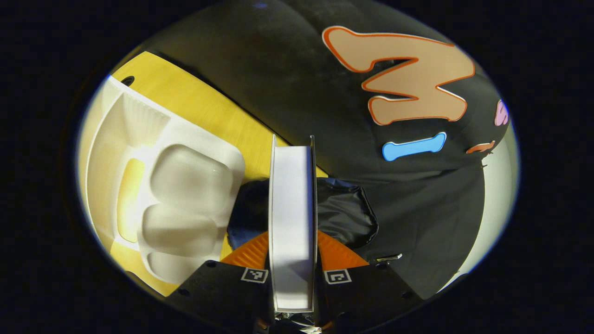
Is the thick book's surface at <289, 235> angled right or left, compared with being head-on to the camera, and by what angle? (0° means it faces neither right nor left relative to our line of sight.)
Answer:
Left by 4°
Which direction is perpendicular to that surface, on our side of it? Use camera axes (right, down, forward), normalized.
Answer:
(-0.02, -0.37, -0.93)
